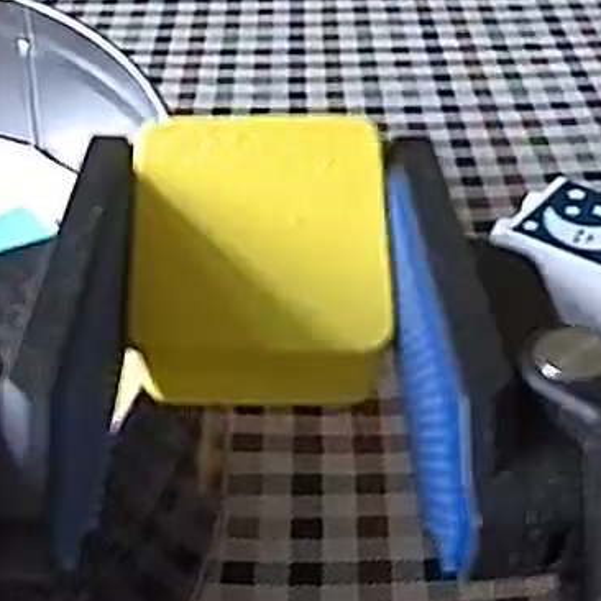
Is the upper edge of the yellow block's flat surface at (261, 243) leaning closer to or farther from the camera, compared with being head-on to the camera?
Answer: farther from the camera
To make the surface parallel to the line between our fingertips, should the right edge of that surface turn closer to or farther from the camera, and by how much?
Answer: turn it farther from the camera by 3 degrees
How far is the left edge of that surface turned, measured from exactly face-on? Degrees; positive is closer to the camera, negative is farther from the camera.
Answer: -2
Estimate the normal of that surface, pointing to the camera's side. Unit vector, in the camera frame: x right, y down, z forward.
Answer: (0.00, -0.29, -0.96)
